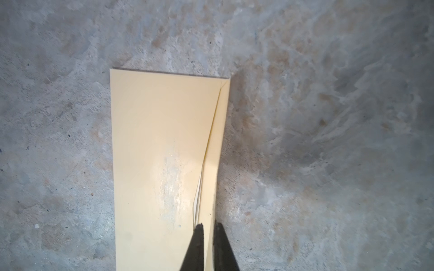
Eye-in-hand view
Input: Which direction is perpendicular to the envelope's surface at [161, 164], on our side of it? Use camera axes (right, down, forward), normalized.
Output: (-0.17, 0.13, -0.98)
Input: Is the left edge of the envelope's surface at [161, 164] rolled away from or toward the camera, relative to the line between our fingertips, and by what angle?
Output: 13 degrees away
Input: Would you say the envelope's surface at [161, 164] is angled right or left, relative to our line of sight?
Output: left
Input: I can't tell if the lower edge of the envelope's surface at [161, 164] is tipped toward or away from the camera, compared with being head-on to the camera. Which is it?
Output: away
